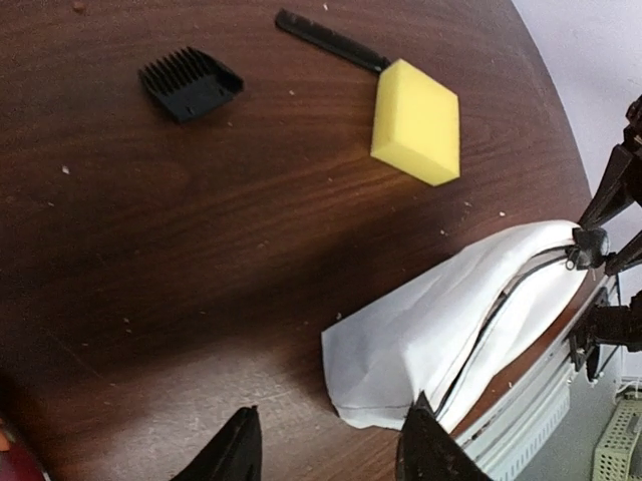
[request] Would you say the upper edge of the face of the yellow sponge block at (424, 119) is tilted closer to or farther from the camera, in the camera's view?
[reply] farther from the camera
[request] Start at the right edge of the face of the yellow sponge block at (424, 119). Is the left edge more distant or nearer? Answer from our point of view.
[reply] nearer
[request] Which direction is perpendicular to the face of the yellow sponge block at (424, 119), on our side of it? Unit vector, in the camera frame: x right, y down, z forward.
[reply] [0.44, -0.15, -0.89]
